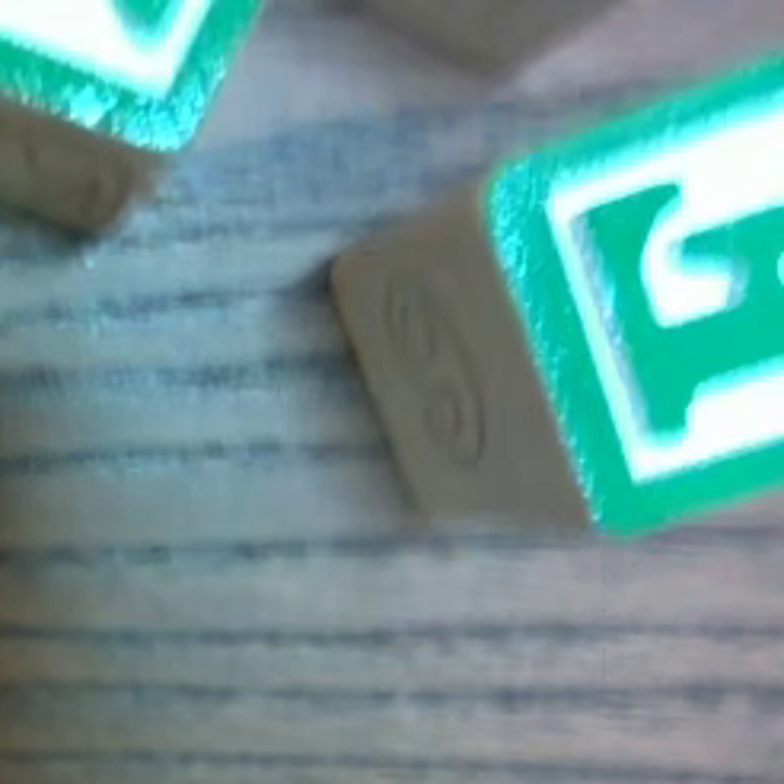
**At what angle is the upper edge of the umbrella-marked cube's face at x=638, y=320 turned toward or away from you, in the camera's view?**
away by 6 deg

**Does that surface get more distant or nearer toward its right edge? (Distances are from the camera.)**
more distant

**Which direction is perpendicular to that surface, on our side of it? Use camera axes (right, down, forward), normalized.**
x=0.35, y=-0.06, z=-0.94

